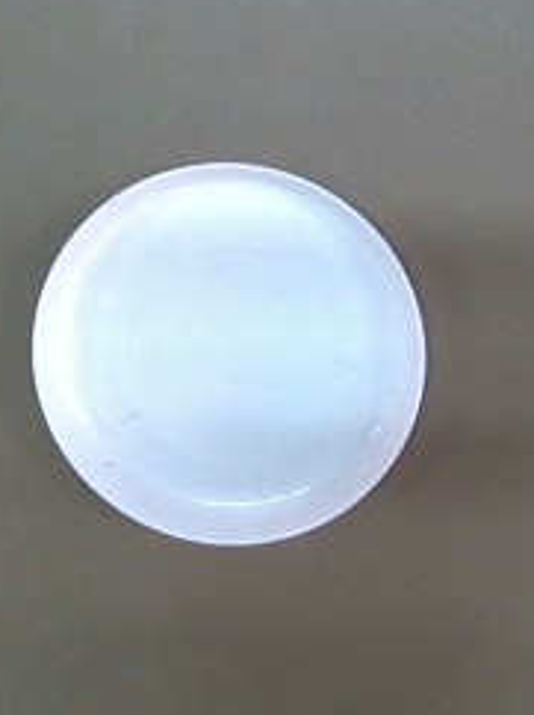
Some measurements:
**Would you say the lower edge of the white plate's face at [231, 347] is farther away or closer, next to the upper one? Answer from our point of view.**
farther away

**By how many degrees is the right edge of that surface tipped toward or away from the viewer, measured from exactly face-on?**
6° toward the viewer

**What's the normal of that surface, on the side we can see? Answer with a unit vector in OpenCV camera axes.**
[-0.07, 0.24, -0.97]

